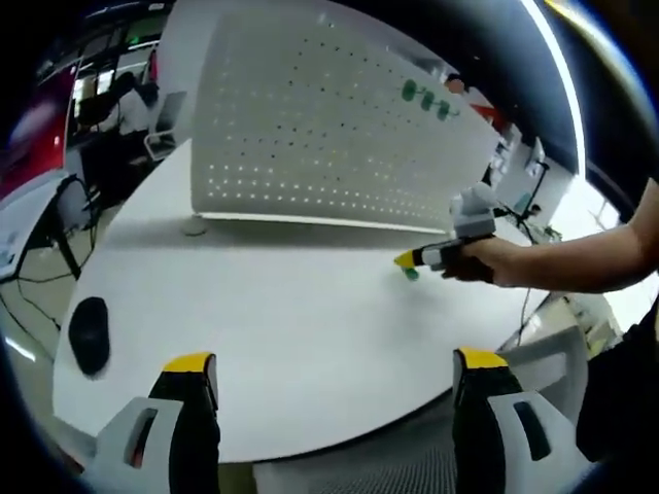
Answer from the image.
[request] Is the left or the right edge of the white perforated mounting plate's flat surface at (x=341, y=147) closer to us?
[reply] the left edge
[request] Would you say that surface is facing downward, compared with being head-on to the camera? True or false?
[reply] true
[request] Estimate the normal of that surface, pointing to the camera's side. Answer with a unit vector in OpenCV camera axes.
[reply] x=0.31, y=0.64, z=-0.71
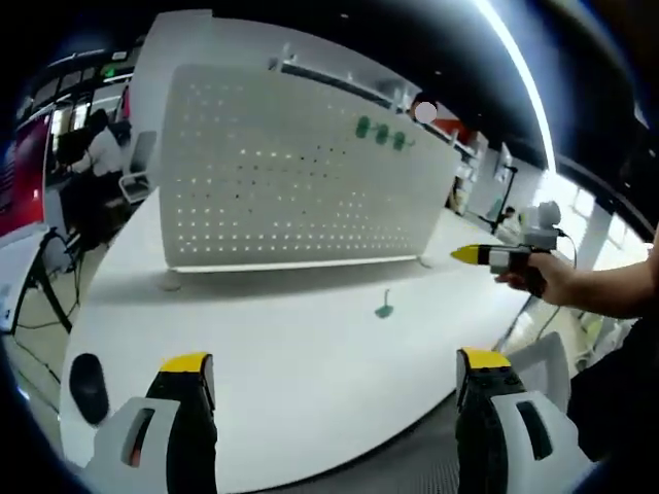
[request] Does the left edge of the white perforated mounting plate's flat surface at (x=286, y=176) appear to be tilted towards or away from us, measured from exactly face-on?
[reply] towards us
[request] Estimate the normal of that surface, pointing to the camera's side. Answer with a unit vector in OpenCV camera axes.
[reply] x=0.43, y=0.51, z=-0.75
